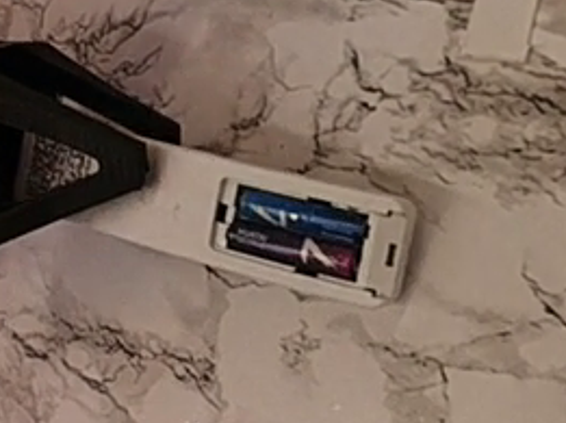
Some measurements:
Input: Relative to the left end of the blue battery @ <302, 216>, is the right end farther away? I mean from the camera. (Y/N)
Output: N
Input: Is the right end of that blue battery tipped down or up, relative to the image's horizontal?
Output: Down.
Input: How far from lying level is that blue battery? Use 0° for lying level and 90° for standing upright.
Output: 17°.
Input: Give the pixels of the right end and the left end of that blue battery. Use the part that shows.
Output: <368, 231> and <235, 201>
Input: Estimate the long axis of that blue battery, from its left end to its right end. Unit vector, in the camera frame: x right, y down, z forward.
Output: (0.92, 0.21, -0.33)
